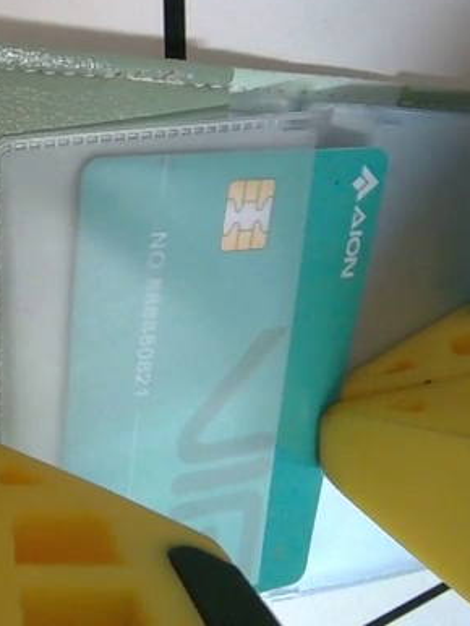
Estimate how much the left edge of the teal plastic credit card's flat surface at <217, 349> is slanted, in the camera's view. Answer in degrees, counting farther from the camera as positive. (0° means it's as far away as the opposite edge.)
-42

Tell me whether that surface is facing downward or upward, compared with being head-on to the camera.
Downward

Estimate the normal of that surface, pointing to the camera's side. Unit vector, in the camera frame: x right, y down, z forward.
(0.65, 0.33, -0.69)

